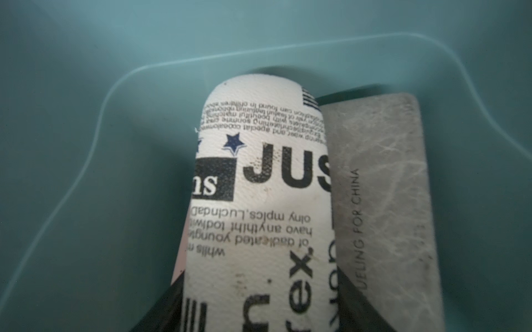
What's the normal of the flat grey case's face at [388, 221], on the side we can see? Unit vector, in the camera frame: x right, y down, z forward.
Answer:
[-0.49, -0.28, -0.83]
